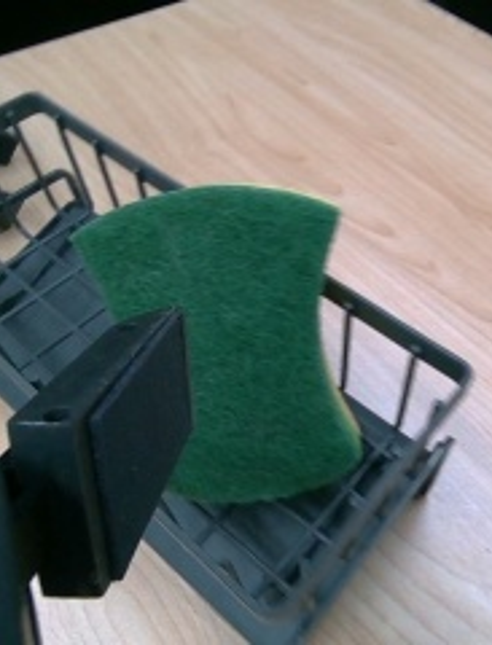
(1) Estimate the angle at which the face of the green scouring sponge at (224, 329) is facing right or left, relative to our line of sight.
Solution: 17° left.
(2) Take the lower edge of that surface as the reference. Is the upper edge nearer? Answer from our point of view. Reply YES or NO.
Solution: YES
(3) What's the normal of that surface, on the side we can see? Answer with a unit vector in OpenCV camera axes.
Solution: [-0.24, 0.31, -0.92]
